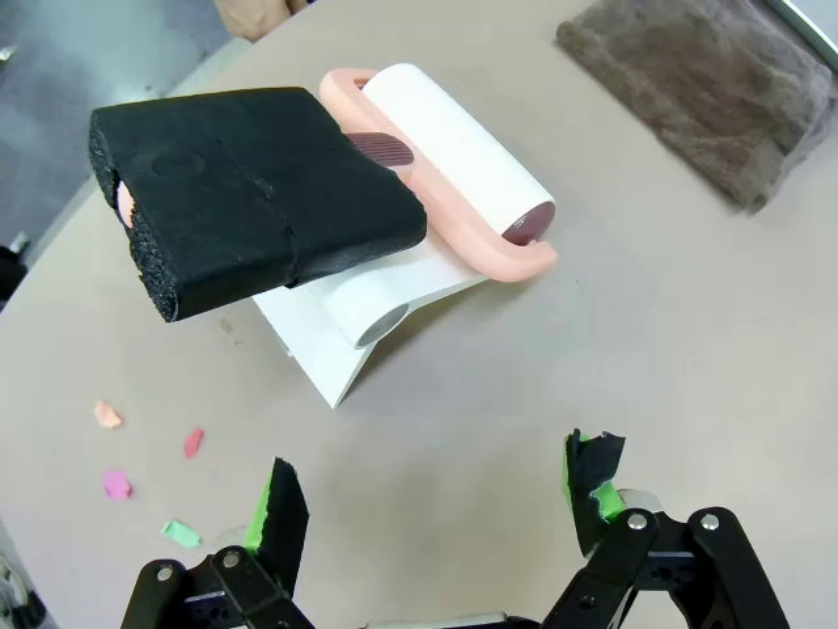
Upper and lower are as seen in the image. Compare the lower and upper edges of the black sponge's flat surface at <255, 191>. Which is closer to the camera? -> the lower edge
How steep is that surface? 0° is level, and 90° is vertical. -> 45 deg
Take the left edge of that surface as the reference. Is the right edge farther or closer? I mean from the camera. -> farther
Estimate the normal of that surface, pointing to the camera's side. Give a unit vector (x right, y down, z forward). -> x=0.47, y=-0.54, z=-0.70
